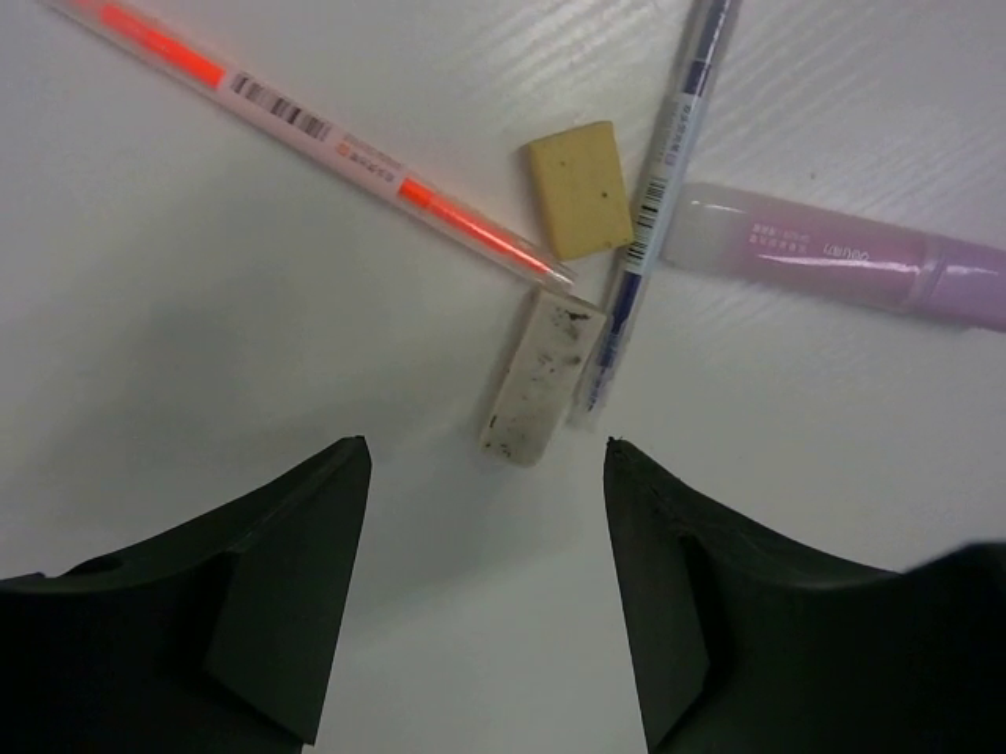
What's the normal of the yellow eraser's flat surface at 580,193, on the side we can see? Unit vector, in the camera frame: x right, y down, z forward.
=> x=0.05, y=0.40, z=-0.91
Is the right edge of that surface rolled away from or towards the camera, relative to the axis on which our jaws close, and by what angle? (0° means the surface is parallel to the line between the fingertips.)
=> 3 degrees away
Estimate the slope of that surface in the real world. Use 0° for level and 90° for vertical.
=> 3 degrees
